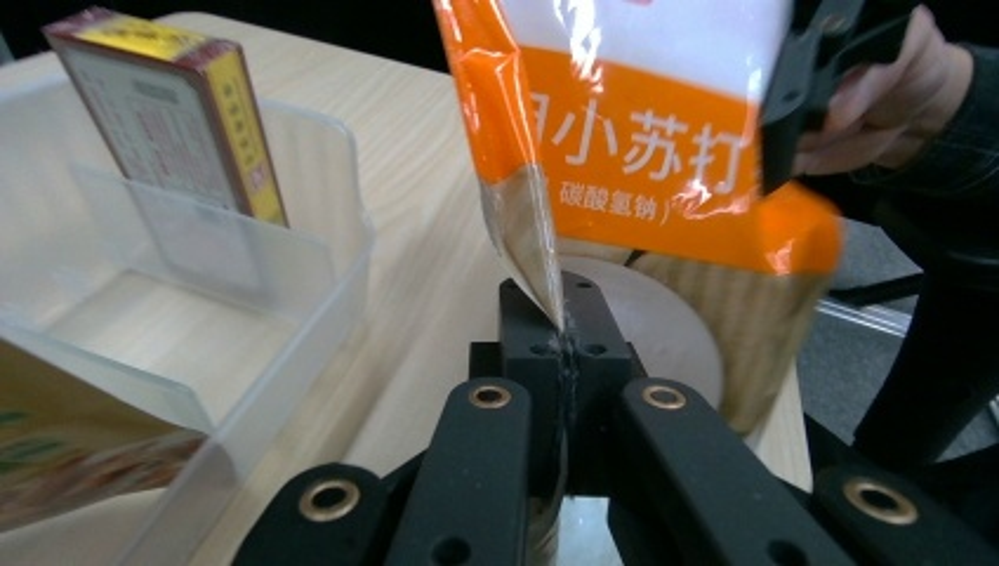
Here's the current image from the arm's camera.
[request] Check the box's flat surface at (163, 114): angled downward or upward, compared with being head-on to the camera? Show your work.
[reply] Normal (right, down, forward): x=-0.25, y=0.71, z=-0.66
Result: down
